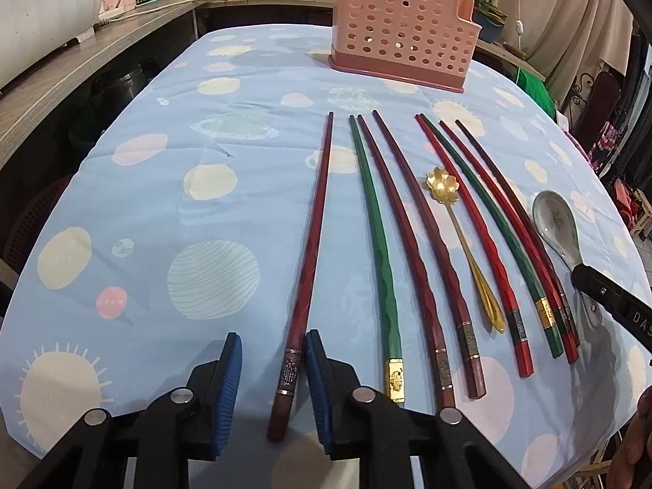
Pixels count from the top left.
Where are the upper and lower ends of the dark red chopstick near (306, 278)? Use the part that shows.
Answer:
(330, 112) and (274, 442)
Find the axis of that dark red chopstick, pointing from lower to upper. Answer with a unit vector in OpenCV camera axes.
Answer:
(0.10, -0.80, 0.59)
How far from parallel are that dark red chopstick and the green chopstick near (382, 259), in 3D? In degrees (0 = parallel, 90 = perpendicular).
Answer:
8°.
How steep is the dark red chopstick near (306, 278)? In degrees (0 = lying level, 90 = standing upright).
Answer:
0°.
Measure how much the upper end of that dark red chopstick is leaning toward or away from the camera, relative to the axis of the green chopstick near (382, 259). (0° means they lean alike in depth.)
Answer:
1° away from the camera.
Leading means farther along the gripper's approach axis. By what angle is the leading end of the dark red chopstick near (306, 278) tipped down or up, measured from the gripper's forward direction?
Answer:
43° up.
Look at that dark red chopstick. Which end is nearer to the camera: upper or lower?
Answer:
The lower end.
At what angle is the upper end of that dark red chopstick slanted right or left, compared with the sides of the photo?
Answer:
10° right.
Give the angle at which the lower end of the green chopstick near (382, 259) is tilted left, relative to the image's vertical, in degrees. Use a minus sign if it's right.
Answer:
-8
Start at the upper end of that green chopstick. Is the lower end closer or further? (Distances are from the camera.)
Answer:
Closer.
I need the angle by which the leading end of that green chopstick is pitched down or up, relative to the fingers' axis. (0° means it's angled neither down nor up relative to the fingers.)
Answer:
44° up.
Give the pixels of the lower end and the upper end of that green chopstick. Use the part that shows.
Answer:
(393, 405) and (351, 116)
